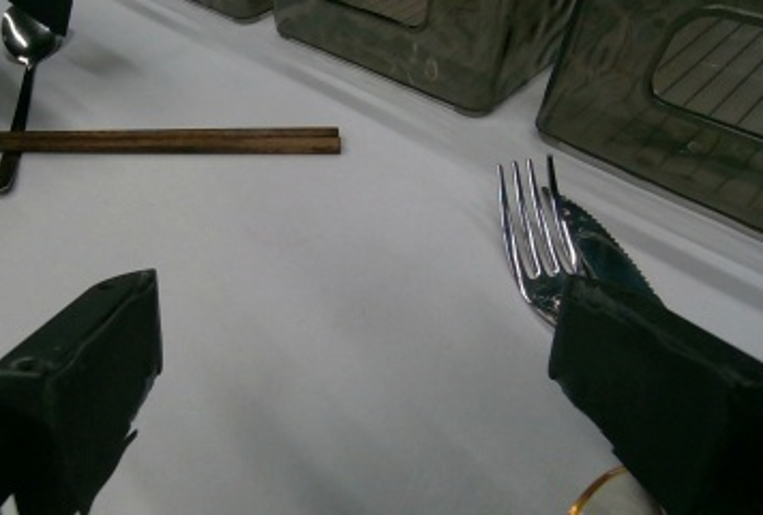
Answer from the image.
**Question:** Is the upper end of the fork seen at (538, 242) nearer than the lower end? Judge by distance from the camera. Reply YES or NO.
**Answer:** NO

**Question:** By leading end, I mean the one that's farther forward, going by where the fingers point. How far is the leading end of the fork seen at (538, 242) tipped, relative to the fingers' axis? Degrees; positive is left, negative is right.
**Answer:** -15

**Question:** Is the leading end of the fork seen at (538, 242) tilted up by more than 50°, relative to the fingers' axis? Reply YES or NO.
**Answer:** NO

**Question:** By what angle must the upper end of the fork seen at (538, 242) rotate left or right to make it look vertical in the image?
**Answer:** turn it right by 6°

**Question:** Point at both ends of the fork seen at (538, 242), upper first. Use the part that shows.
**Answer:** (529, 159) and (547, 325)

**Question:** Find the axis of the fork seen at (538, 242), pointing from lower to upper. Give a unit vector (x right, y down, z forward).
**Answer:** [0.12, -0.77, 0.62]

